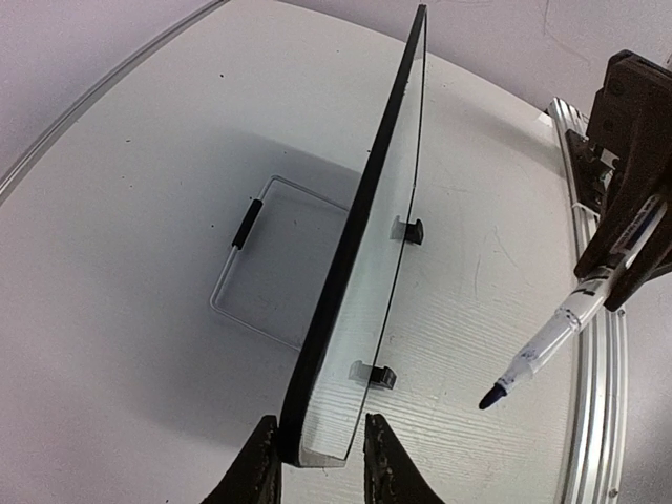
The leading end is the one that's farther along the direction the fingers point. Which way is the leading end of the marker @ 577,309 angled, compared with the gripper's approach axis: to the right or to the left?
right
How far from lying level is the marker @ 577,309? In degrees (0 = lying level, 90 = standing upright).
16 degrees
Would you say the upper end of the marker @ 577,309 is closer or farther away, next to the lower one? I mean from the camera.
farther away
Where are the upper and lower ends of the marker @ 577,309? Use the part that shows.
660,195 and 479,408
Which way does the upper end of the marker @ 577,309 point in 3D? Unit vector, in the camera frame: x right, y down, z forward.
x=0.82, y=-0.54, z=0.17
